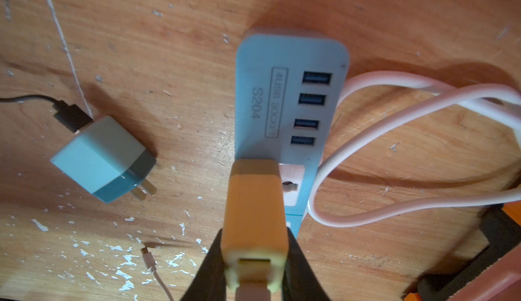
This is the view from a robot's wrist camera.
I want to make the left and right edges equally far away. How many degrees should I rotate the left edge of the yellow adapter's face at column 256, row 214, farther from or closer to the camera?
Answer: 0 degrees
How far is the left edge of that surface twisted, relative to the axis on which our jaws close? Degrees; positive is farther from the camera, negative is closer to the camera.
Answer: 0
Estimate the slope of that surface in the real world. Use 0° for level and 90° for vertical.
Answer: 81 degrees
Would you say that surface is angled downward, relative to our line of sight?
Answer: nope
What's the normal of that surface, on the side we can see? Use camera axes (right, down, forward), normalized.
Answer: [0.02, -0.70, -0.72]
